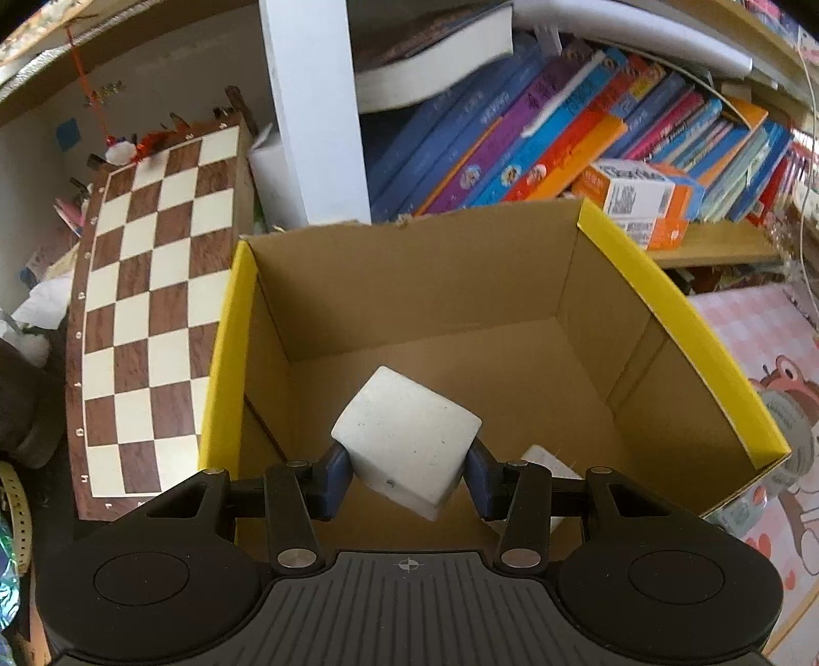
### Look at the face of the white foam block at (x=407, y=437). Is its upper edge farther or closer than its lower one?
farther

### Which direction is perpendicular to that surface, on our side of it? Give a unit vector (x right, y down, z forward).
x=-0.01, y=-0.62, z=-0.78

